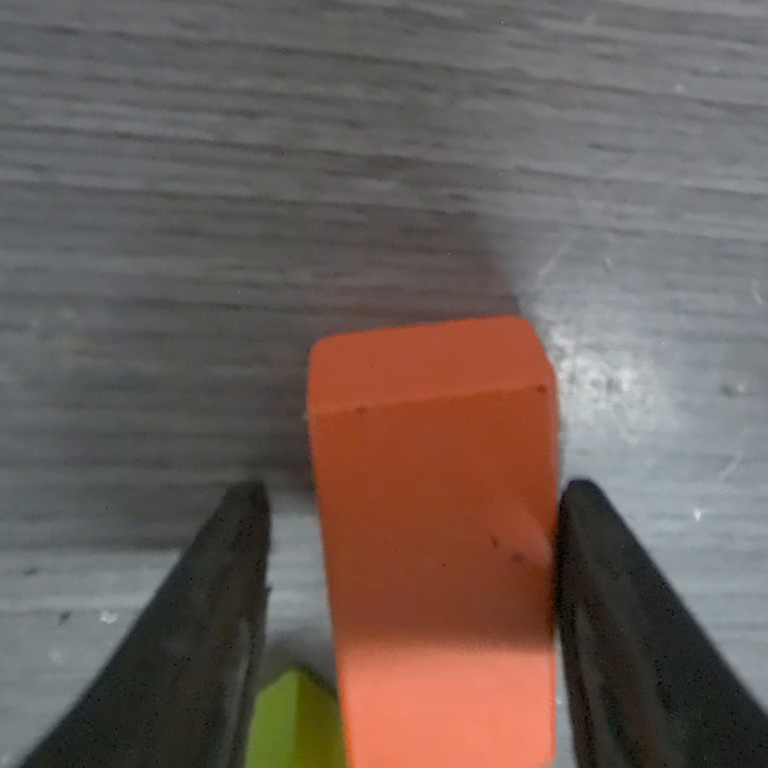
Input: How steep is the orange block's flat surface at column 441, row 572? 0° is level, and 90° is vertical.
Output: 3°
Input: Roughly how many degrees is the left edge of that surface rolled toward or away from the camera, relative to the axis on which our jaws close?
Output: toward by 5°
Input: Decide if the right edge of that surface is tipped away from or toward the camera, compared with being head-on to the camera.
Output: away
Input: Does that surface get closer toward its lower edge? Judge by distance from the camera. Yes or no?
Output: no
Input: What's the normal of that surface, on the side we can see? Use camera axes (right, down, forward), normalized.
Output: (0.08, 0.50, -0.86)
